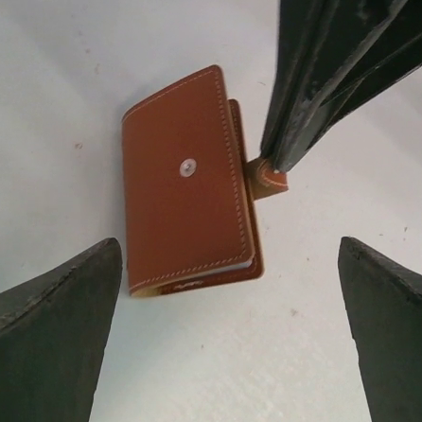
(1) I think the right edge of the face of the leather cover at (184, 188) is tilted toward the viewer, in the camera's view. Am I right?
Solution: Yes.
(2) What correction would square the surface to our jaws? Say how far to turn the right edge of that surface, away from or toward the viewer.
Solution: Turn it 30 deg away from the viewer.
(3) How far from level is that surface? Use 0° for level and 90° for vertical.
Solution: 51 deg.
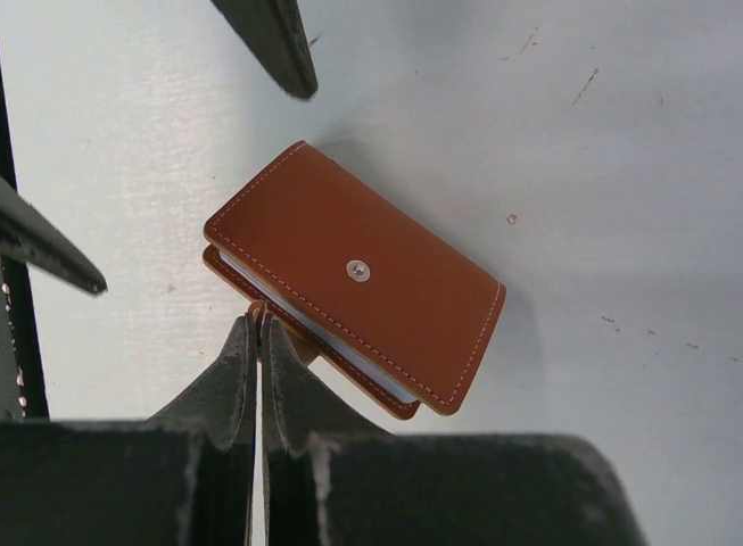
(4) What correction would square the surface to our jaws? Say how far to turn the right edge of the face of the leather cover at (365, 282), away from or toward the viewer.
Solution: Turn it 14 deg toward the viewer.
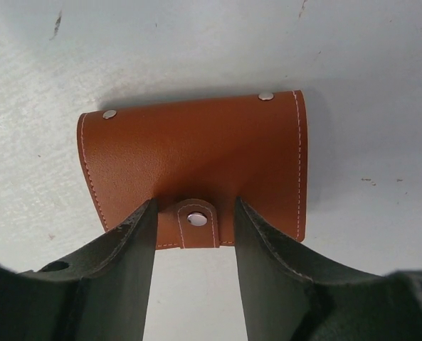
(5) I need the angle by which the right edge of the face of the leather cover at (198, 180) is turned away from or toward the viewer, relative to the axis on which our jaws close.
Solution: 5 deg toward the viewer.
